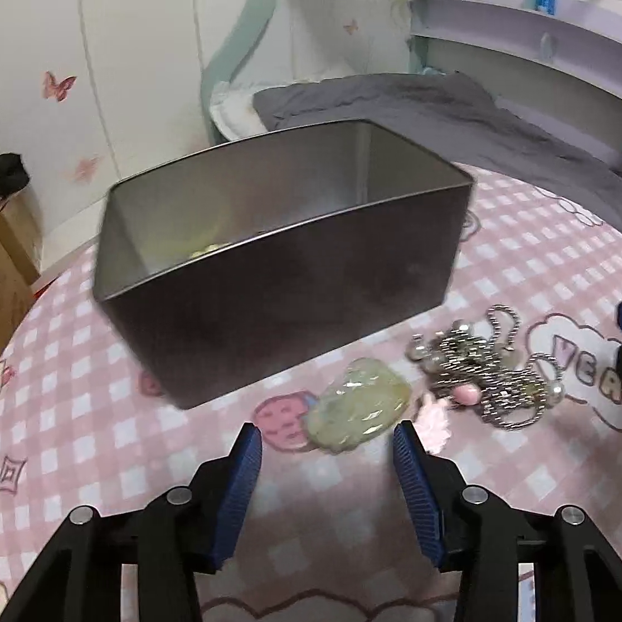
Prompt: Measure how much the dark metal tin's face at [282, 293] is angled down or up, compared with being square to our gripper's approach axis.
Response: Down by 36 degrees

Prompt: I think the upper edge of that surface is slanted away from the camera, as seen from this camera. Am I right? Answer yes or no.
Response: No

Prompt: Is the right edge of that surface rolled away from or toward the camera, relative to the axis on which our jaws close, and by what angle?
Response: Away from the camera by 26 degrees

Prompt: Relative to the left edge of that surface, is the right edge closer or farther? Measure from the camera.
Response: Farther

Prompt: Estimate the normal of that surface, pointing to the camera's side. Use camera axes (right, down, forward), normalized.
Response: (0.41, 0.65, -0.64)

